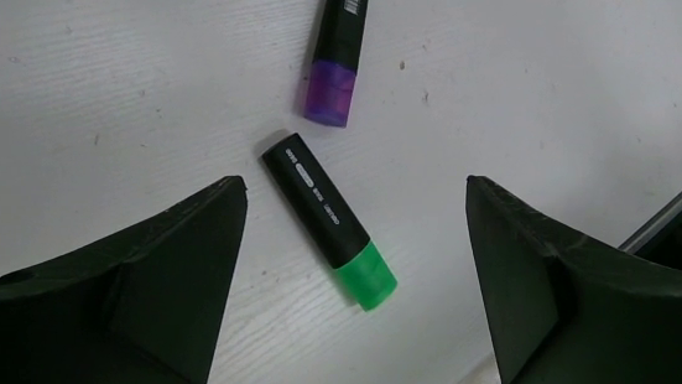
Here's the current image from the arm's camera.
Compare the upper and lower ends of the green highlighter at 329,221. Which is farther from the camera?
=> the lower end
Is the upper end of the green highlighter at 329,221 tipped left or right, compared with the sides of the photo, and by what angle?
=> 34 degrees left
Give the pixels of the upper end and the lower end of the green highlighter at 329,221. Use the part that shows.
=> 277,144 and 384,300
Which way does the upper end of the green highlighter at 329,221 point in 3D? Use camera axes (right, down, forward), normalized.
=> (-0.55, -0.81, -0.21)
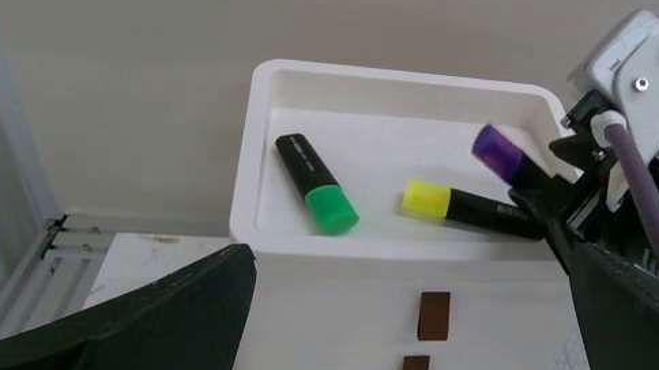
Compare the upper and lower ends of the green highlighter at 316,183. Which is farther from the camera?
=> the upper end
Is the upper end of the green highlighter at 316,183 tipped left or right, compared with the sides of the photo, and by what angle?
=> 31 degrees left
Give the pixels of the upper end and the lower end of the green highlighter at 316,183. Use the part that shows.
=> 285,133 and 345,232
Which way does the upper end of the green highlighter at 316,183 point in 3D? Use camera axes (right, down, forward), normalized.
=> (-0.37, -0.60, 0.71)
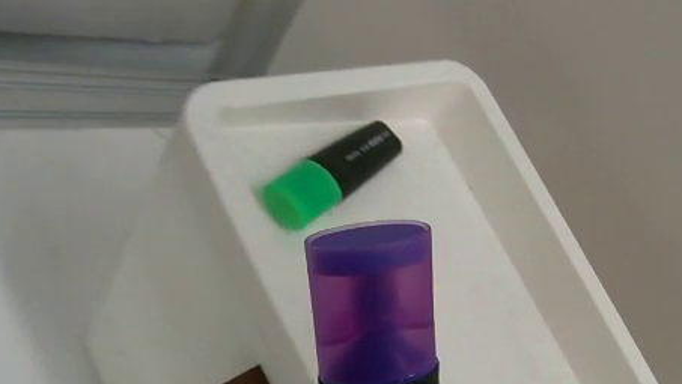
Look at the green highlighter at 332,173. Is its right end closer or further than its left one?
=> further
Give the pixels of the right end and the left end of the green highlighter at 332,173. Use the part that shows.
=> 394,132 and 270,215
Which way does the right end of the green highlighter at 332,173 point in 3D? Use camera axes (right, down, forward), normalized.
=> (0.54, -0.38, 0.75)
